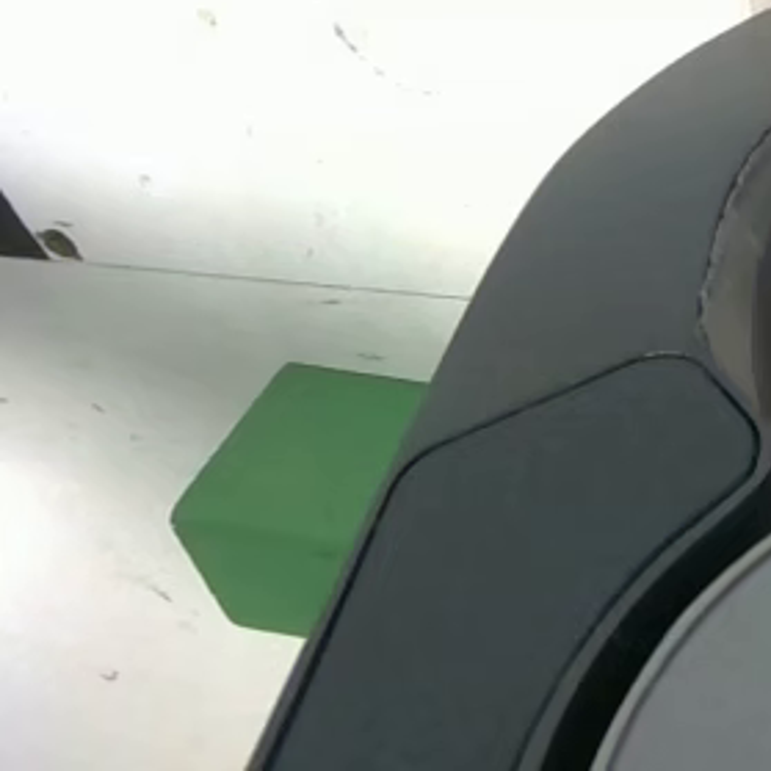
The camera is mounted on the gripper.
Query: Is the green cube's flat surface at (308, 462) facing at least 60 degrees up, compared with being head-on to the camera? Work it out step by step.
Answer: Normal (right, down, forward): [-0.26, -0.65, -0.71]
Result: No.
